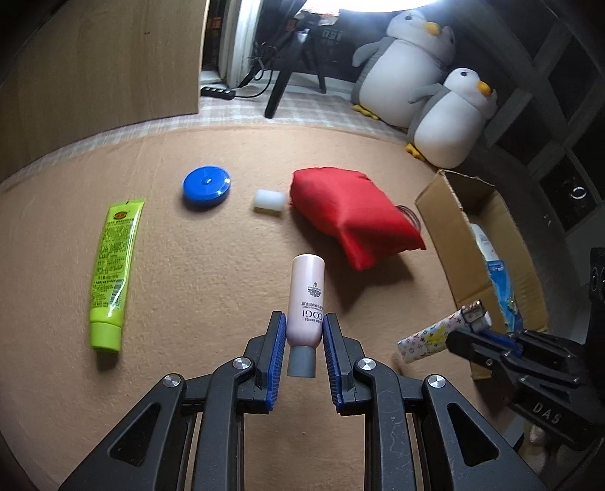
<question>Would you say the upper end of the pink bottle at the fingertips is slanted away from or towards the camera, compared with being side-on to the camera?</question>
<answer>Away.</answer>
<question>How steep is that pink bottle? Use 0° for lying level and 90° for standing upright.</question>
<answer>2°.</answer>
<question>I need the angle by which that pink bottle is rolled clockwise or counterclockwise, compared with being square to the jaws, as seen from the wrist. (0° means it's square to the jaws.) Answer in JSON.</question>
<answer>{"direction": "clockwise", "degrees": 7}</answer>
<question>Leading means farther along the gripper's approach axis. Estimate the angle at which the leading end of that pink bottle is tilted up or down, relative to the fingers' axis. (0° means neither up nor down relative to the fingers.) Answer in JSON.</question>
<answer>{"direction": "up", "degrees": 49}</answer>
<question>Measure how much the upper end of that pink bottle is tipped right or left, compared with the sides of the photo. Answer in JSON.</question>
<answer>{"direction": "right", "degrees": 5}</answer>
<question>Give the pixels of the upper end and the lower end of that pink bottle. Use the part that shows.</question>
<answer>(310, 254) and (299, 376)</answer>
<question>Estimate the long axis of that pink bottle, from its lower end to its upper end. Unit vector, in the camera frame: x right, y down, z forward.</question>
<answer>x=0.09, y=-0.87, z=0.48</answer>
